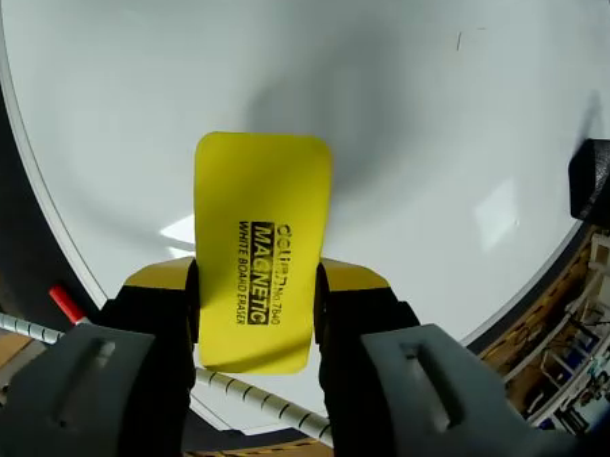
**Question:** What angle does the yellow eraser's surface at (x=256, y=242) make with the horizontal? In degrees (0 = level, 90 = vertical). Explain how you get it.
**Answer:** Normal (right, down, forward): (0.19, 0.26, -0.95)
Up: (0.12, 0.34, -0.93)
Result: 6 degrees

